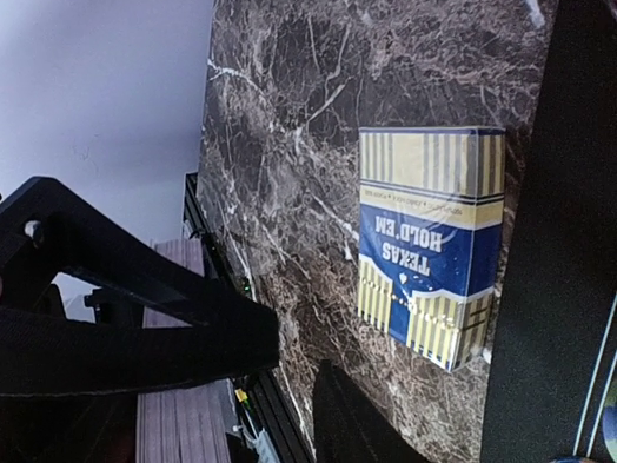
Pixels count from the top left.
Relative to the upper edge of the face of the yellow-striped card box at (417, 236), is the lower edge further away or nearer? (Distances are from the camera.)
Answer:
Further away.
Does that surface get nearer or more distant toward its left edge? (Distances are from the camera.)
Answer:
More distant.
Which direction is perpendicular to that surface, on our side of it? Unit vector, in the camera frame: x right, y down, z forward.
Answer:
[-0.86, 0.13, -0.49]
